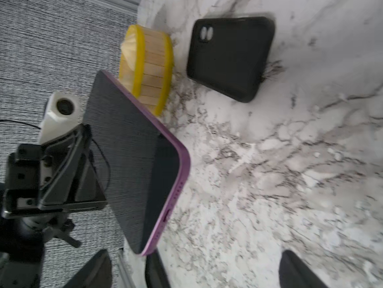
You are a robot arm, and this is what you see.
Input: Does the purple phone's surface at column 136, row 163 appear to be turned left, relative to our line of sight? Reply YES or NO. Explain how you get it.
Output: Normal (right, down, forward): [-0.75, -0.03, -0.66]
Result: YES
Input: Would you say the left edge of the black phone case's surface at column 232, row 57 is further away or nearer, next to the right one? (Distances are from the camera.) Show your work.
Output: Normal (right, down, forward): [-0.88, -0.05, -0.46]
Result: Further away.
